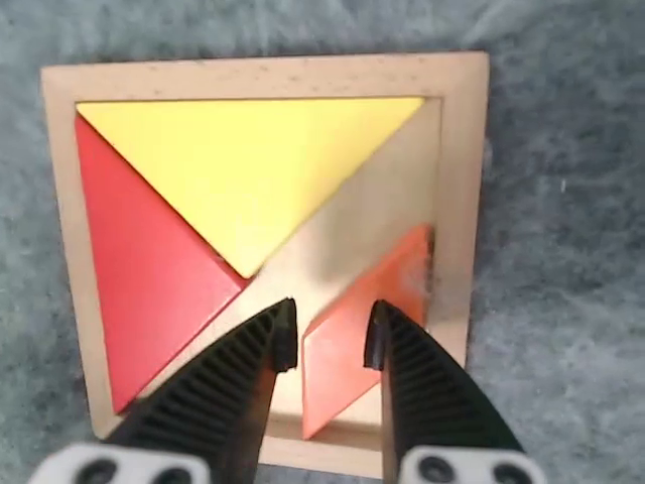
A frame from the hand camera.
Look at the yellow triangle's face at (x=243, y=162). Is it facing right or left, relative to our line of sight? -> left
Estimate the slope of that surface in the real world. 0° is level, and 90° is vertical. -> 2°
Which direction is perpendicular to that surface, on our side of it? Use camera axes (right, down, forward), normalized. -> x=-0.23, y=0.29, z=-0.93
